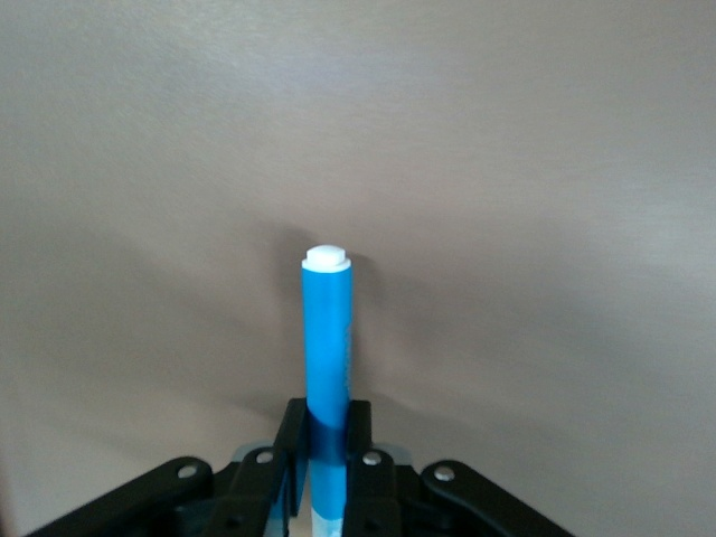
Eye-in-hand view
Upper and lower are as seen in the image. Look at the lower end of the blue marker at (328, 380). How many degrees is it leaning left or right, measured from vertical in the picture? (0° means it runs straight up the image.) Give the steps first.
Ends: lower (329, 536); upper (328, 245)
Result: 0°.
